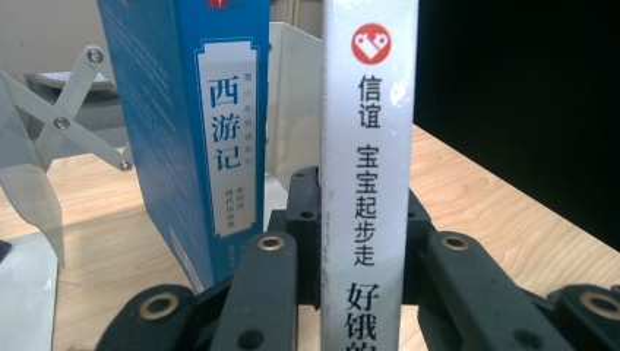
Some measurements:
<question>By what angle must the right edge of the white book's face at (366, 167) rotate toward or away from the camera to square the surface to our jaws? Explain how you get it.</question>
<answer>Normal (right, down, forward): x=-0.02, y=0.21, z=-0.98
Line between the fingertips: x=1.00, y=0.00, z=0.00
Result: Turn it 1° away from the camera</answer>
